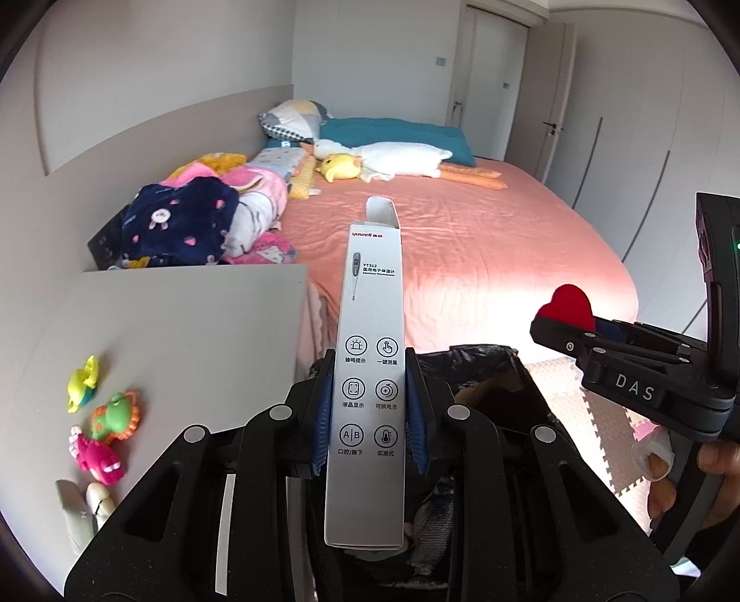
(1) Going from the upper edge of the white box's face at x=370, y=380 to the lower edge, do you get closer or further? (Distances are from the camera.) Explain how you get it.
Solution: Normal (right, down, forward): (0.12, -0.48, -0.87)
Result: closer
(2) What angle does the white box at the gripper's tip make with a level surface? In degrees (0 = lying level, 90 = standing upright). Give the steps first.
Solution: Ends: lower x=365, y=549; upper x=373, y=197
Axis, upper to lower (right, down, forward): (-0.02, 0.87, -0.49)
Up: (0.09, -0.70, -0.71)
Result: 15°
